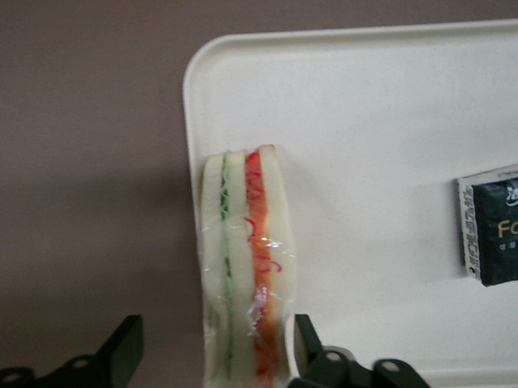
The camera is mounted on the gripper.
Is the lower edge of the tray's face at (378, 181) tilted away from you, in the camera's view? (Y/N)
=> Y
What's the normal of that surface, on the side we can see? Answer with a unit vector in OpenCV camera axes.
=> (0.00, 0.17, -0.99)
